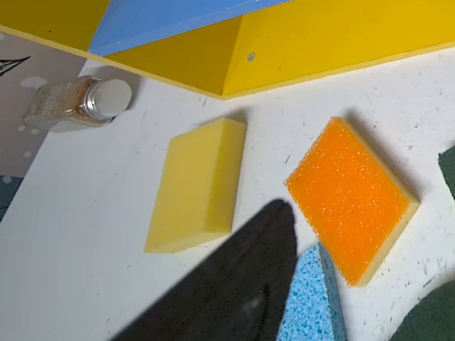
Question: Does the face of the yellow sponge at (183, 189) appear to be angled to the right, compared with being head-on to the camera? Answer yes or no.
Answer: no

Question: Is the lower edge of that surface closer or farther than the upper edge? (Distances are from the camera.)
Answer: closer

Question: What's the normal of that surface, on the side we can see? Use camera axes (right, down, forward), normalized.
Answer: x=-0.75, y=-0.20, z=-0.64

